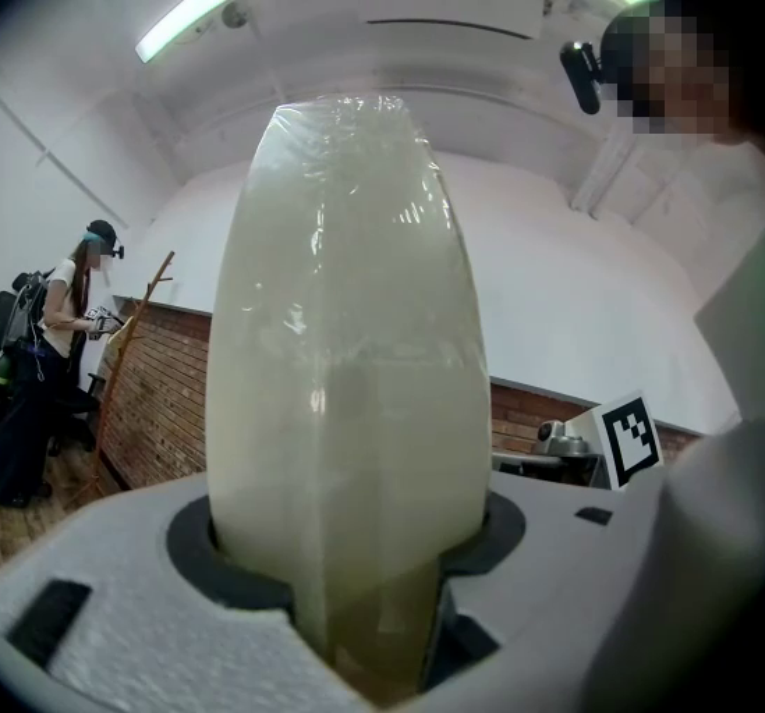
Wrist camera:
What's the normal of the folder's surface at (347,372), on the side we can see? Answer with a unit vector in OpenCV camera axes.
x=0.17, y=-0.15, z=-0.97
